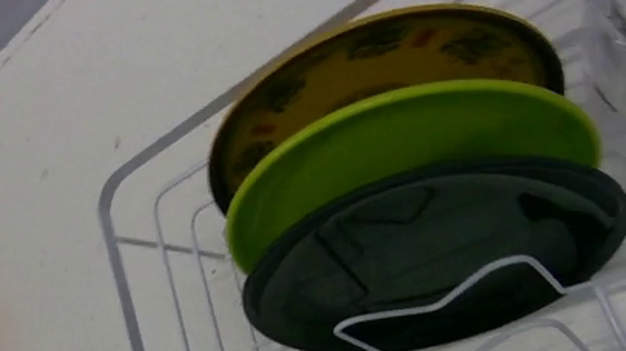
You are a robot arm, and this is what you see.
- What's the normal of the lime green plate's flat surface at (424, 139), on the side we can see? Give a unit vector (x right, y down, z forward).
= (0.22, 0.56, -0.80)
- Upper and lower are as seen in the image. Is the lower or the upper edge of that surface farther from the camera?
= The lower edge.
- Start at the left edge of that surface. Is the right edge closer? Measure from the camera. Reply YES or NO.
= NO
